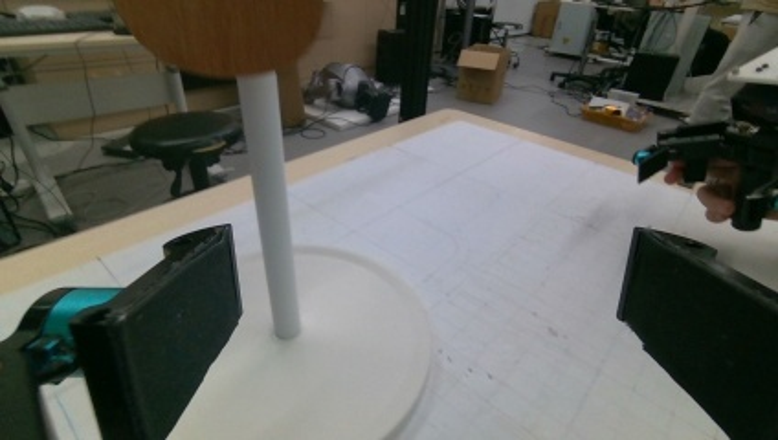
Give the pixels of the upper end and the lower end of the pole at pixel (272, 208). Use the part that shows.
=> (257, 72) and (288, 339)
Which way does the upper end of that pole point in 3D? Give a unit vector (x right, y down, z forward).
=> x=0.05, y=-0.85, z=-0.52
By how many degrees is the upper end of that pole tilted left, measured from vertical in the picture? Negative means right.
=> 7
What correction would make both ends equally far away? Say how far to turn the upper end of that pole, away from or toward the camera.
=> turn it 32° away from the camera
